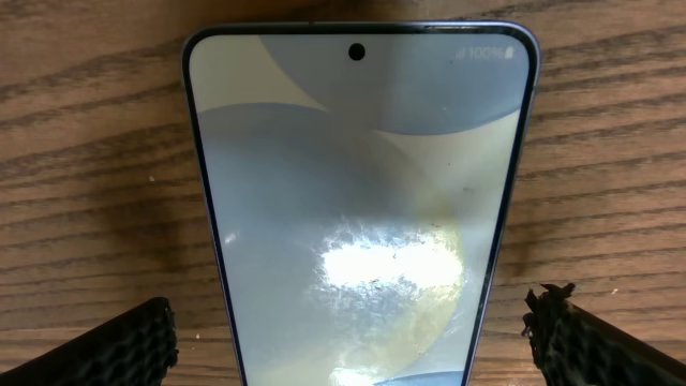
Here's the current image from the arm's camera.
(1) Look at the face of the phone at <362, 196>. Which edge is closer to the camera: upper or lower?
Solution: the upper edge
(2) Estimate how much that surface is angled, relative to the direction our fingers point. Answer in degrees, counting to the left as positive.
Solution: 1
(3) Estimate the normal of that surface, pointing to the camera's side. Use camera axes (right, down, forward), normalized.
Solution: (-0.03, 0.43, -0.90)
